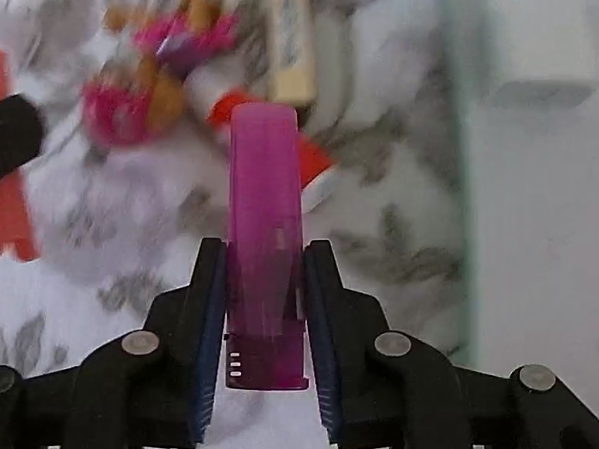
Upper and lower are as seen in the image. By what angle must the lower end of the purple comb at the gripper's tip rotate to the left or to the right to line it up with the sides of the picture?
Turn it 1° to the left
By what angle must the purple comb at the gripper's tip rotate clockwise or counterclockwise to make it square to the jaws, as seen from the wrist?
Turn it 1° clockwise
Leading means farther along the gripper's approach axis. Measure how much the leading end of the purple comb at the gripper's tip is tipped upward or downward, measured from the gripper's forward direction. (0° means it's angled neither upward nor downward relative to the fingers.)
48° upward
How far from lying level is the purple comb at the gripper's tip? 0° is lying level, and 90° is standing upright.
6°
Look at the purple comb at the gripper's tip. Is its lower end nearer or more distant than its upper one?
Nearer
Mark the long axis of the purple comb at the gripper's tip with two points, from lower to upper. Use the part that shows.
(267, 390) and (262, 102)
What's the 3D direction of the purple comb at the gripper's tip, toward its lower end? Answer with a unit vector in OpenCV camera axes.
[0.04, 0.96, -0.27]
